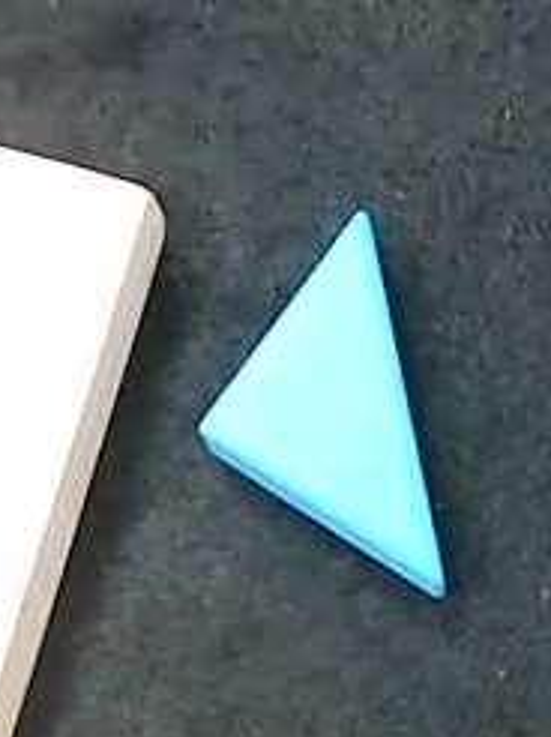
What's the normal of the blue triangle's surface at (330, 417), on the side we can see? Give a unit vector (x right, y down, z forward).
x=-0.13, y=-0.36, z=-0.92
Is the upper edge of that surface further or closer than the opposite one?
Further
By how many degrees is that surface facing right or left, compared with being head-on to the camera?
Left by 6°
